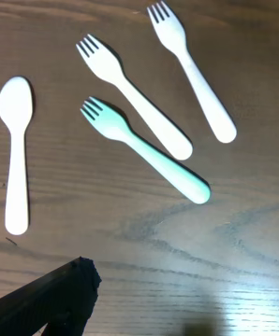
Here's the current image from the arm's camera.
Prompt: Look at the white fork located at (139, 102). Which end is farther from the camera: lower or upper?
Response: The upper end

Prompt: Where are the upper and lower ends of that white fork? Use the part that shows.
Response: (81, 39) and (189, 156)

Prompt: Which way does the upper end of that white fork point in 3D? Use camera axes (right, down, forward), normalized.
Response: (-0.66, -0.74, 0.13)

